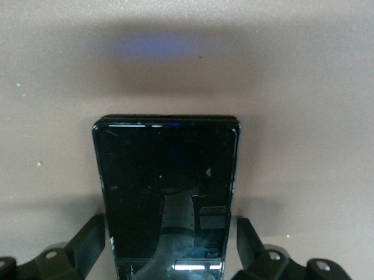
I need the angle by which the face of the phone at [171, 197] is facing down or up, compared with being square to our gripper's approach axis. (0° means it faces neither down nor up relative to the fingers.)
16° down
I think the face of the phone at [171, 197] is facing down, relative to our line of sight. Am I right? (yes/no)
Yes
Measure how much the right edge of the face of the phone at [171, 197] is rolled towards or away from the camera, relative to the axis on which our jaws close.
0°
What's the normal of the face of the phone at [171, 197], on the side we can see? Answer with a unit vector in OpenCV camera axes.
(0.00, 0.39, -0.92)
